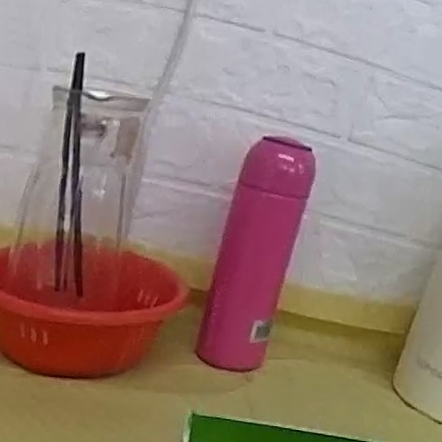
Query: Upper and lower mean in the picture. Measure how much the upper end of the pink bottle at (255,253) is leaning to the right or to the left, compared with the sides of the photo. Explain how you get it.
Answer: Ends: upper (288,138); lower (228,370)
Result: To the right by 15 deg.
